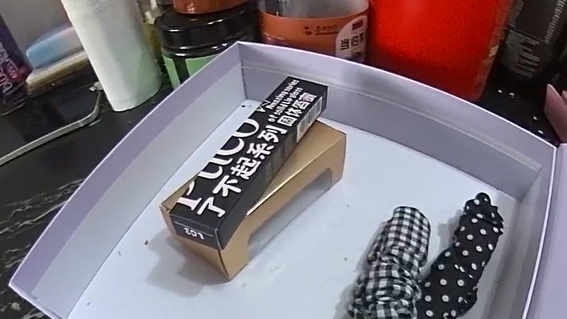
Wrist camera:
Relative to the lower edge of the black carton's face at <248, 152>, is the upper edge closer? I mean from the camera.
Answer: Nope.
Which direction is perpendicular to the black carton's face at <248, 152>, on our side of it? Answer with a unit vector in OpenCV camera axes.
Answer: (-0.03, -0.71, -0.70)
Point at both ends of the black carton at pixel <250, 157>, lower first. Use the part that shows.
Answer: <190, 241> and <316, 79>
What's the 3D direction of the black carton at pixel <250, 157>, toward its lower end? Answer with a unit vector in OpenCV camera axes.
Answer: (-0.44, 0.65, -0.62)
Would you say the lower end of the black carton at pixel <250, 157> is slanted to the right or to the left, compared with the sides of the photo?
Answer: Left.
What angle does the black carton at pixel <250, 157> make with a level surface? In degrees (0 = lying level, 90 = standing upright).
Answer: 0°.
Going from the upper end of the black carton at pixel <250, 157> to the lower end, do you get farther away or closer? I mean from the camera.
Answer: Closer.
